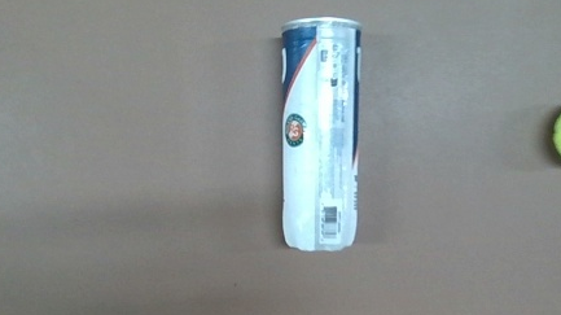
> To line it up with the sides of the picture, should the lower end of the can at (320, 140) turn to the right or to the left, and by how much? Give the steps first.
Ends: lower (319, 250); upper (322, 17)
Result: turn it 1° right
